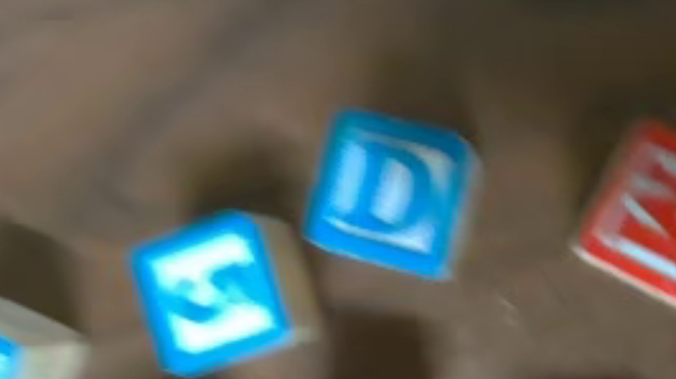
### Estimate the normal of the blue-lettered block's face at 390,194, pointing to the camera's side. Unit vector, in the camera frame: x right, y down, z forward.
x=-0.24, y=-0.10, z=-0.96

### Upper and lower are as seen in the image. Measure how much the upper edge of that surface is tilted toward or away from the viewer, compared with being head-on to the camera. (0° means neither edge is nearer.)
Away by 5°.

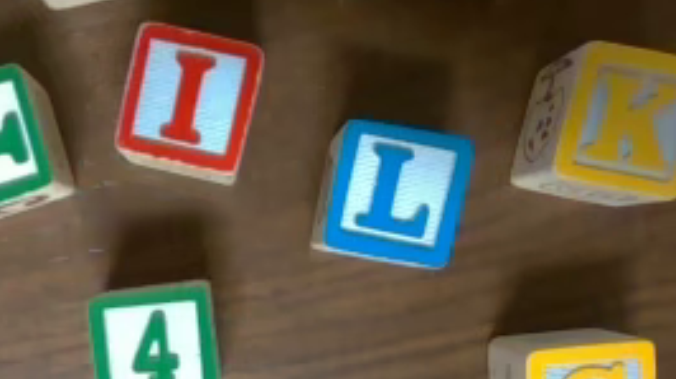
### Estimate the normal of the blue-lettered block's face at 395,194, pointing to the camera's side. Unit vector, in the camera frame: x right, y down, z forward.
x=0.12, y=-0.08, z=-0.99

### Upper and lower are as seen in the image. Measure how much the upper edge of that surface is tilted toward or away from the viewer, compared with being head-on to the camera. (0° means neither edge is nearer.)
Away by 4°.

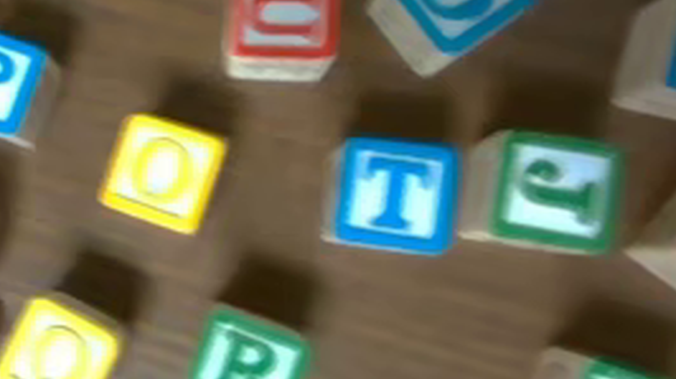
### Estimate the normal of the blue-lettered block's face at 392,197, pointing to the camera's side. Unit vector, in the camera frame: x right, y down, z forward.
x=0.12, y=-0.06, z=-0.99

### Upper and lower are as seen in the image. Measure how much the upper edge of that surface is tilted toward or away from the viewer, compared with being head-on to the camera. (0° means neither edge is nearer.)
Away by 3°.

